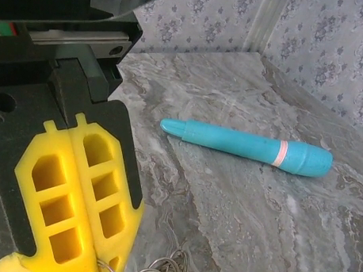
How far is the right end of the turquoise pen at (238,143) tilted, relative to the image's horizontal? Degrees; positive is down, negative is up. 14
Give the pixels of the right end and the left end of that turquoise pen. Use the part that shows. (330,166) and (160,124)
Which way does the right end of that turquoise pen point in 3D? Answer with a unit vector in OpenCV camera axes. x=0.97, y=0.26, z=-0.02
